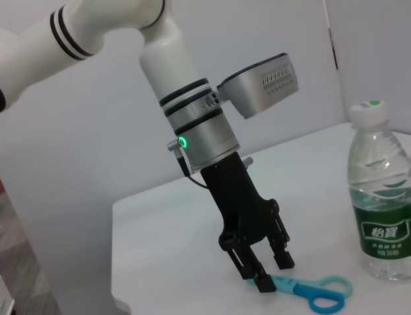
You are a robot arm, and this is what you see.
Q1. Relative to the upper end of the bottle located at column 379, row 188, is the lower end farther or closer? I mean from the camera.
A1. Farther.

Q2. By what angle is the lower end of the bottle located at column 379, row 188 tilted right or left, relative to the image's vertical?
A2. 4 deg right.

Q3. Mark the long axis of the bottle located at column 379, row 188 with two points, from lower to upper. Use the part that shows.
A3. column 386, row 279 and column 372, row 100

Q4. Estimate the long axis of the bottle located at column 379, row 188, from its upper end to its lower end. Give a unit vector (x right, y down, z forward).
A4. [0.14, 0.98, 0.16]

